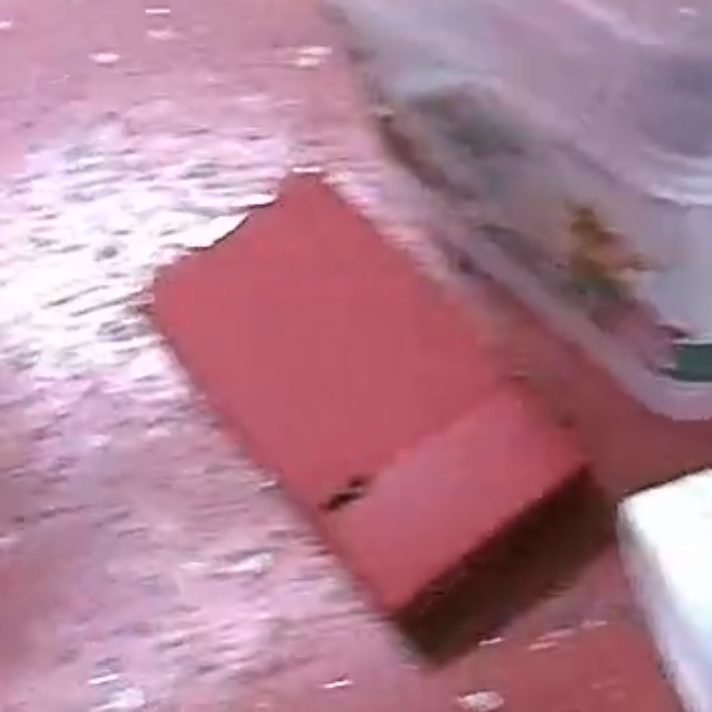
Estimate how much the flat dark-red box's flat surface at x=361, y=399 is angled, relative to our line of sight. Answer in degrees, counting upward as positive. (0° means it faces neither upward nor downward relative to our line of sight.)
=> 29
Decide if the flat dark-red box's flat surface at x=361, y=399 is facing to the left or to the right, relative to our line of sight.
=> to the left
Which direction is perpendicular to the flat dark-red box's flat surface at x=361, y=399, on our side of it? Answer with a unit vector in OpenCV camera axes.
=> x=-0.23, y=-0.50, z=-0.84
